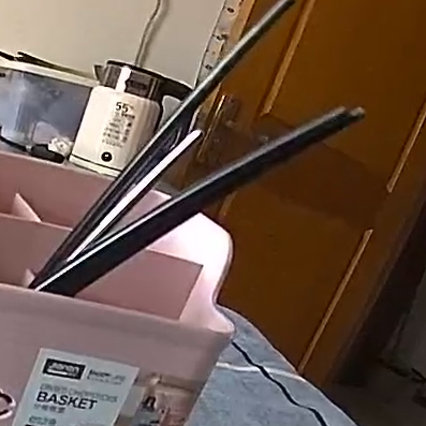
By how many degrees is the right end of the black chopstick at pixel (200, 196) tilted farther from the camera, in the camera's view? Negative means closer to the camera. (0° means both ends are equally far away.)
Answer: -8
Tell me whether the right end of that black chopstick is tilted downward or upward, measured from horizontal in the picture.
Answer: Upward.
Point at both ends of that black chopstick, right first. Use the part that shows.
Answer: (361, 107) and (43, 298)
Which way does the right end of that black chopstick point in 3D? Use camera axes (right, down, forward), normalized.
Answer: (0.84, -0.53, -0.12)
